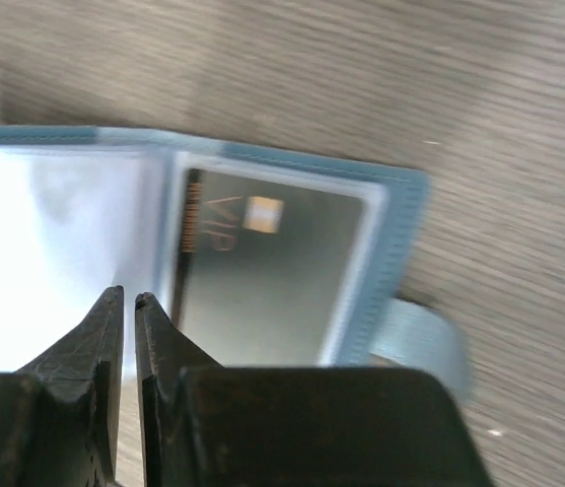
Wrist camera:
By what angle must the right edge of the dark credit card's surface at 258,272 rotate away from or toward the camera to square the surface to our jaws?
Turn it 19° away from the camera.
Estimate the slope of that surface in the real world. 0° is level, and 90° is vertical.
3°.
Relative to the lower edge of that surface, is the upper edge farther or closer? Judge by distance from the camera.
Closer.
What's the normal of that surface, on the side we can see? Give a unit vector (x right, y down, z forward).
x=-0.03, y=0.37, z=-0.93
